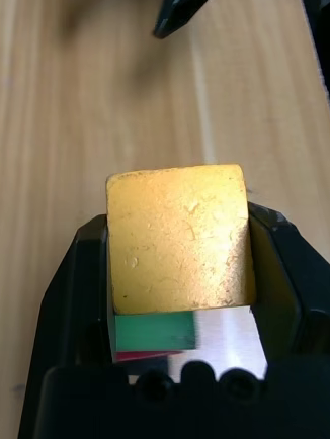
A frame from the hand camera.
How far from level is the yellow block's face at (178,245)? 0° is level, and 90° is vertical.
9 deg
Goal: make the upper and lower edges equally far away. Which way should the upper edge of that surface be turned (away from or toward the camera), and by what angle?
turn it 8 deg toward the camera
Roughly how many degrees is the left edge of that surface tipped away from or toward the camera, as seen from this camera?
3 deg toward
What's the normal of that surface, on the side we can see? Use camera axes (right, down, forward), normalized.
[0.01, -0.20, -0.98]
